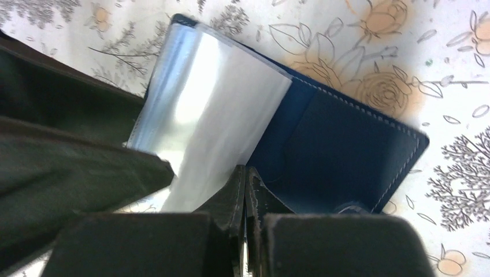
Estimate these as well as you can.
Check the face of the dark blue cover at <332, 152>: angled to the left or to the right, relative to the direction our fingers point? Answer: left
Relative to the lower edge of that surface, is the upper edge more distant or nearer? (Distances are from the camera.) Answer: nearer
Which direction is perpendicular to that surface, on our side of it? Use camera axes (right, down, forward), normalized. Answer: [-0.30, 0.12, -0.95]
